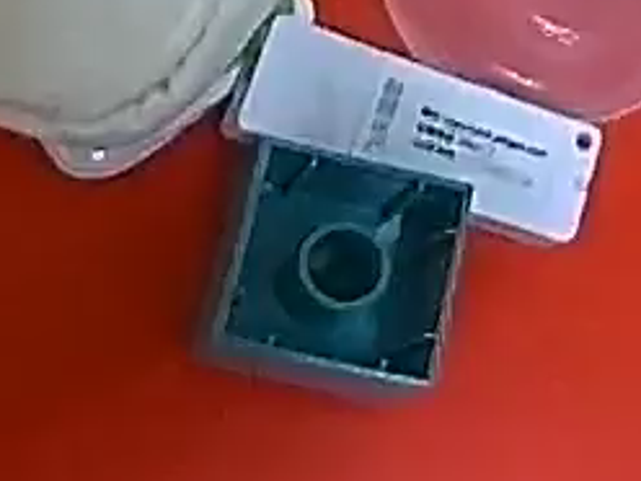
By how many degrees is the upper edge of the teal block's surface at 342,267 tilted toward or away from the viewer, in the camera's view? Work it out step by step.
Normal (right, down, forward): [0.23, -0.21, -0.95]
Result: Away by 12 degrees.
